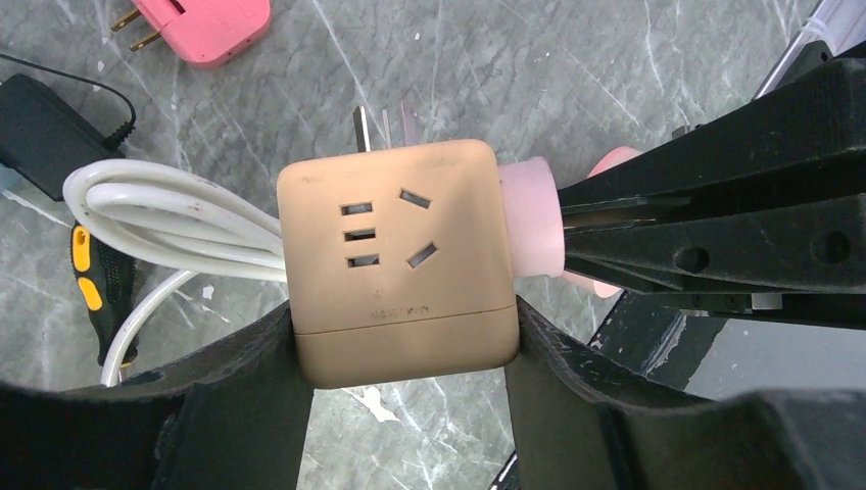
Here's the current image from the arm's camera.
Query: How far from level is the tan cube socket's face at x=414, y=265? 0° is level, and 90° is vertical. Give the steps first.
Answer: Normal (right, down, forward): (0.04, -0.06, -1.00)
Up: (0.33, 0.13, -0.94)
Result: 20 deg
